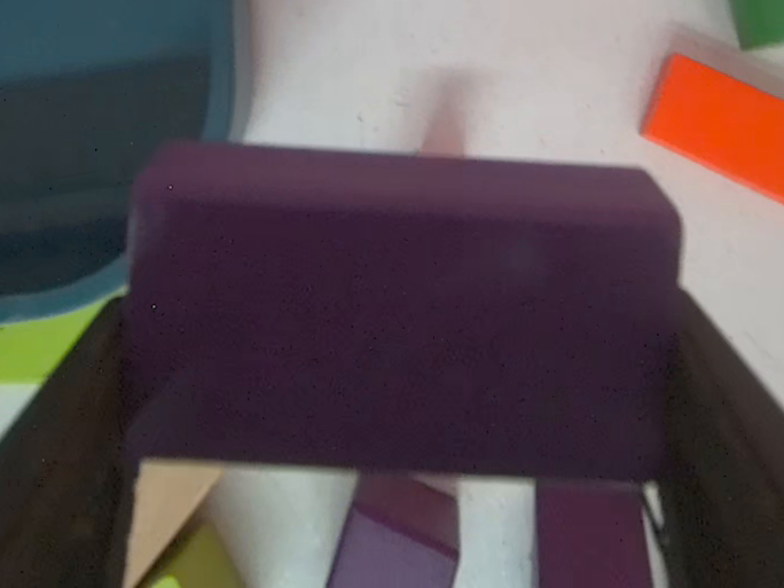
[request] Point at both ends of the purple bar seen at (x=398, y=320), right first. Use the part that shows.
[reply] (x=690, y=337) and (x=113, y=303)
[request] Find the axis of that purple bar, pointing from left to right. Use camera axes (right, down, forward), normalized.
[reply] x=1.00, y=0.05, z=0.07
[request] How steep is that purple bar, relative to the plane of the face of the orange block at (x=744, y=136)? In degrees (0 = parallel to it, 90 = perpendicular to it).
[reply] 9 degrees
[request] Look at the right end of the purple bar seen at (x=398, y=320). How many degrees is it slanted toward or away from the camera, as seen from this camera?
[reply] away from the camera by 5 degrees
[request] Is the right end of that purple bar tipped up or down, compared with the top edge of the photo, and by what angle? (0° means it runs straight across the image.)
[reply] down by 3 degrees
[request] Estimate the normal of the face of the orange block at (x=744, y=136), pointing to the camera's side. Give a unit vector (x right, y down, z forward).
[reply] x=-0.10, y=0.22, z=-0.97
